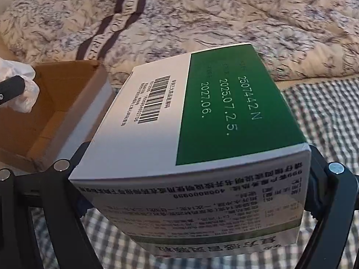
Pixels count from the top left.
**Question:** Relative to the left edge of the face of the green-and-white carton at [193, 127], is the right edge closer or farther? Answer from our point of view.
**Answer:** closer

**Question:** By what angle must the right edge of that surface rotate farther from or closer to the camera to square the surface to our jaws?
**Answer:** turn it farther from the camera by 13°

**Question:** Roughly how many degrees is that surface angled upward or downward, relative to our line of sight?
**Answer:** up by 52°

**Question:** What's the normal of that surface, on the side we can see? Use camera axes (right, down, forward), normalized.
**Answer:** (-0.27, -0.75, -0.60)

